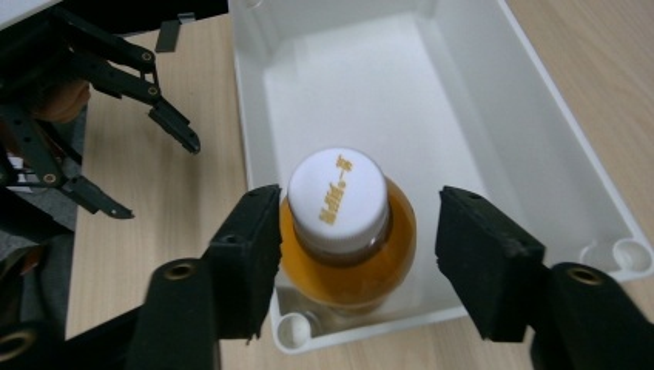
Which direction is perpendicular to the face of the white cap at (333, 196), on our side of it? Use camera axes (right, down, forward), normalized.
[-0.13, -0.21, -0.97]
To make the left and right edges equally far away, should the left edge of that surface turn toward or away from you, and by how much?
Turn it toward me by 7 degrees
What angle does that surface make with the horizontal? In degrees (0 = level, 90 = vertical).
11 degrees
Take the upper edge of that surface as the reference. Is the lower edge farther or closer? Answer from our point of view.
Closer
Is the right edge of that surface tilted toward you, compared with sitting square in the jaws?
Yes
